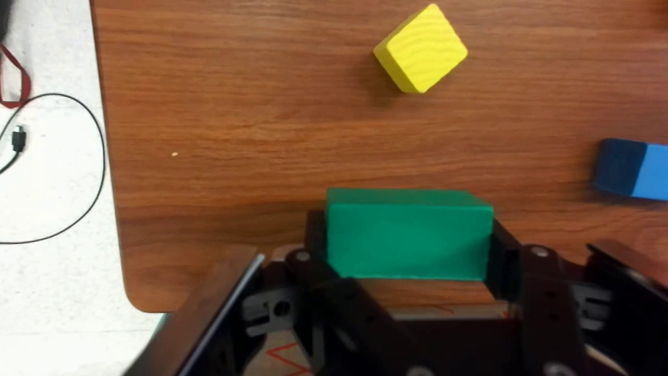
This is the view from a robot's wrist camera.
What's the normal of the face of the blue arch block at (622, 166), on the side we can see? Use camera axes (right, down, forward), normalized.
x=-1.00, y=-0.06, z=-0.03

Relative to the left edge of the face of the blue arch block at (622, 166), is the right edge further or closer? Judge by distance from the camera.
closer

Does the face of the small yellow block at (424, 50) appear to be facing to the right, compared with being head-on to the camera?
yep

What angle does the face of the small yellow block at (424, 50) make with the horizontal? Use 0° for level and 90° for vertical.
2 degrees

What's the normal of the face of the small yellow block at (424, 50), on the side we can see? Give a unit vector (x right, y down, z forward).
x=0.10, y=0.28, z=-0.96

